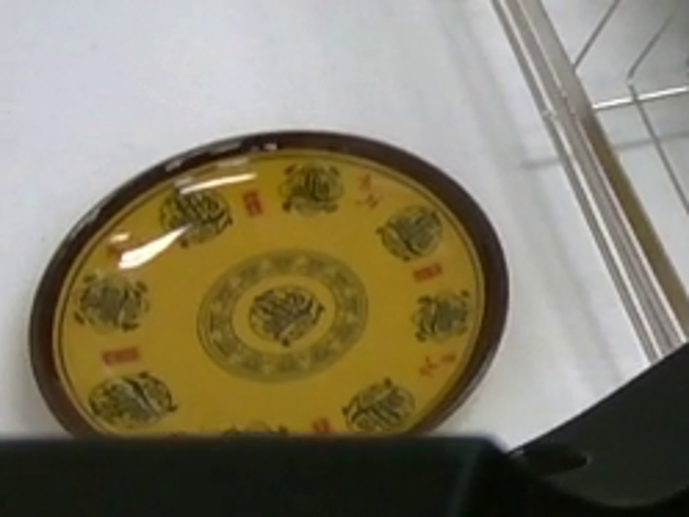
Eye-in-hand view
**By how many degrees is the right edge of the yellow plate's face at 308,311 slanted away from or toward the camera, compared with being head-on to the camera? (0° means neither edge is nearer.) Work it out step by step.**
Normal (right, down, forward): x=-0.05, y=-0.54, z=-0.84
Result: toward by 5 degrees

